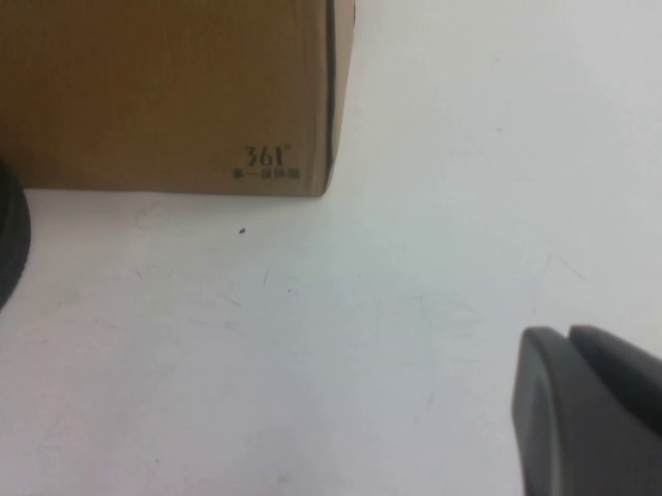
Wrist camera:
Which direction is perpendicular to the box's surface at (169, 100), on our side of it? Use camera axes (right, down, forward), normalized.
x=-0.05, y=0.70, z=-0.71
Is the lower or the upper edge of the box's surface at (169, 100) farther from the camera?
The lower edge.
